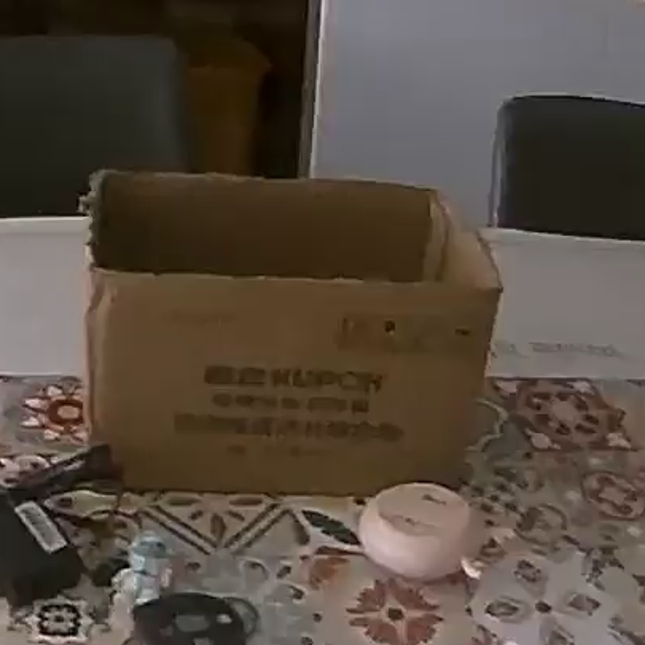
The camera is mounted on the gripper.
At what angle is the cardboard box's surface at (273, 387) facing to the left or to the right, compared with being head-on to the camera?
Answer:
5 deg to the right
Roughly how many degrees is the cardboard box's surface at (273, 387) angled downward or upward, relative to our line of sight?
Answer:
34 deg downward
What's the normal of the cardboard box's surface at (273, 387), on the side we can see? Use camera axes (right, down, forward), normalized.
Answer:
[0.12, 0.51, -0.85]
